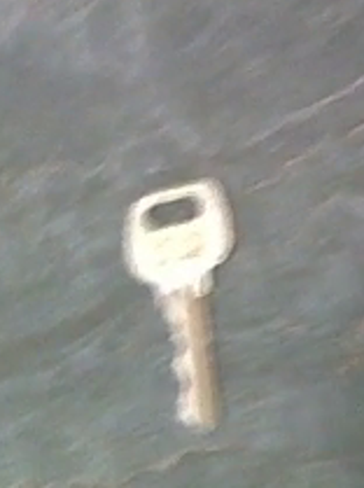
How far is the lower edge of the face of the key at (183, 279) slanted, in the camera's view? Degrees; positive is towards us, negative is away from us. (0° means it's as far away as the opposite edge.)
0
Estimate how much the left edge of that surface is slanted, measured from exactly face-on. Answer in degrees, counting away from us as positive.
24
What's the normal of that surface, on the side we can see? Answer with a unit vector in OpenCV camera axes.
(-0.41, -0.04, -0.91)
